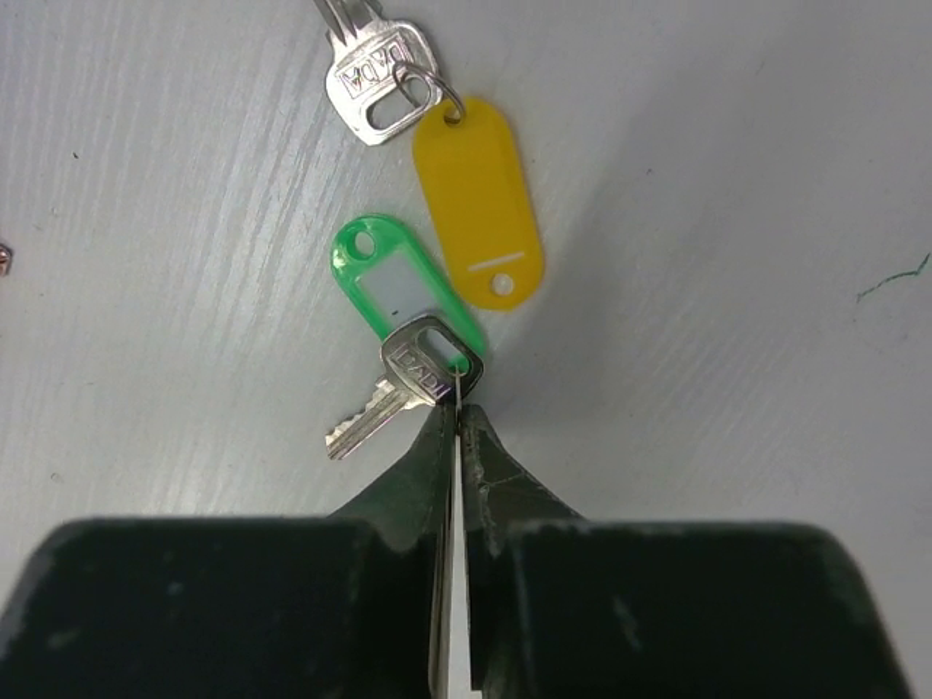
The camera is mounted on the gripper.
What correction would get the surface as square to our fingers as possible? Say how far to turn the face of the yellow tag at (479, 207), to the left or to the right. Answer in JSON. {"turn": "right", "degrees": 8}
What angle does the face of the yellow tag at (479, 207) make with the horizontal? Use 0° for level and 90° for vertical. 4°
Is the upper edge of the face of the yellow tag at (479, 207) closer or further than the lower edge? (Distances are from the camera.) closer
